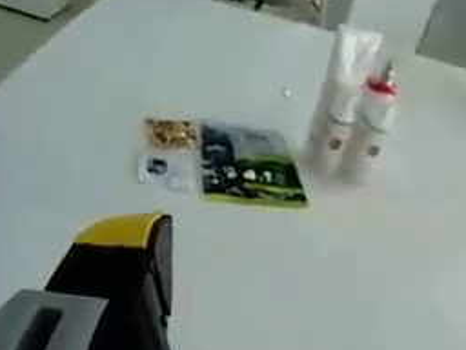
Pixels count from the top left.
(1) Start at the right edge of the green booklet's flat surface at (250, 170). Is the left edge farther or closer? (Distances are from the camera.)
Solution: Closer
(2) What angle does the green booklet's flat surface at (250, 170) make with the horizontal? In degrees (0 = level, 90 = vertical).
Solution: 1°
